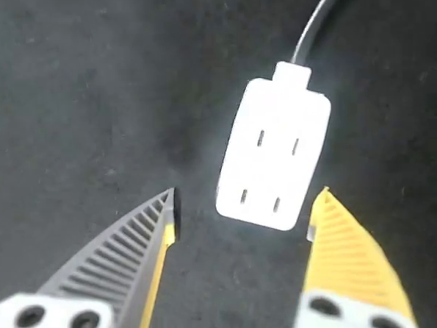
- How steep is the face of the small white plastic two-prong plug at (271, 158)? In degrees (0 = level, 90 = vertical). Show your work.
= Normal (right, down, forward): (-0.02, 0.18, -0.98)
Up: (-0.03, 0.33, -0.94)
Result: 9°
